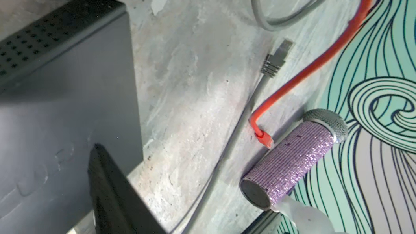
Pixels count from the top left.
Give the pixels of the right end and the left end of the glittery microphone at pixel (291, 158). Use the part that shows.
(336, 113) and (249, 200)
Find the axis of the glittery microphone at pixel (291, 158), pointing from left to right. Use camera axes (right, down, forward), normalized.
(0.57, -0.45, 0.69)
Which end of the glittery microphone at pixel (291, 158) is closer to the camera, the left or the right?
the left end
